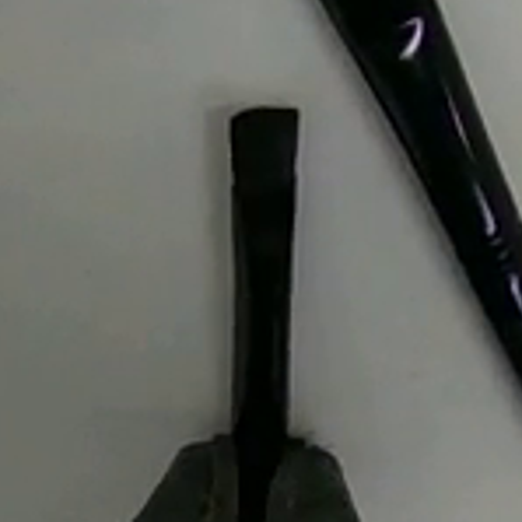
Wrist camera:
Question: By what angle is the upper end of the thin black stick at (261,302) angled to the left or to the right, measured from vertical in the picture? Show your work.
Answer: Ends: upper (264,106); lower (259,499)
Result: To the right by 1°.

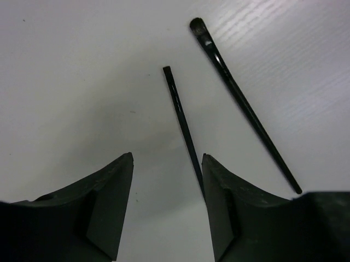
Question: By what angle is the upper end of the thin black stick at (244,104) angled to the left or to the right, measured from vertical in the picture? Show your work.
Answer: Ends: upper (191,20); lower (299,193)
Result: To the left by 32°.

